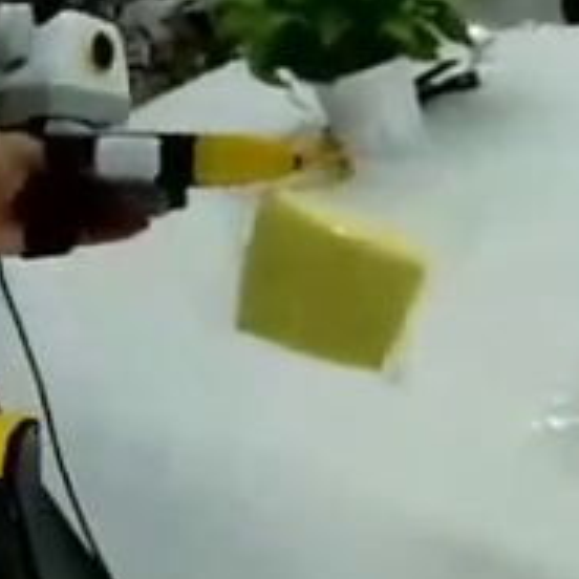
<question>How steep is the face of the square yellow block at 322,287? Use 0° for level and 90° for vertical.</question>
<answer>66°</answer>
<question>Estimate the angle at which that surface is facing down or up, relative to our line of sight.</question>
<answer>down by 10°</answer>
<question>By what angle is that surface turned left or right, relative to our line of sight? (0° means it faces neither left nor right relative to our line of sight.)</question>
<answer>left by 14°</answer>
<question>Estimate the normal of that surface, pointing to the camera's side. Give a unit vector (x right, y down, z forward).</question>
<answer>[-0.29, 0.18, -0.94]</answer>
